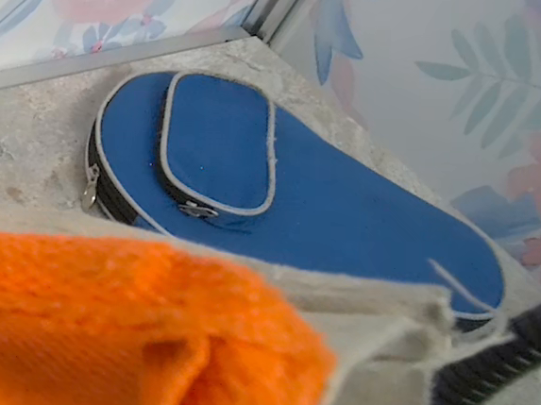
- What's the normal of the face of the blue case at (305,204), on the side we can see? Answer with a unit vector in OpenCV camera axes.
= (0.55, -0.59, -0.59)
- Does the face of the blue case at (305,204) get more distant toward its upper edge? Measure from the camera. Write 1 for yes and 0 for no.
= 1
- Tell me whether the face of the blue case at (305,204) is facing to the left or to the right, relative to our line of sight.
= right
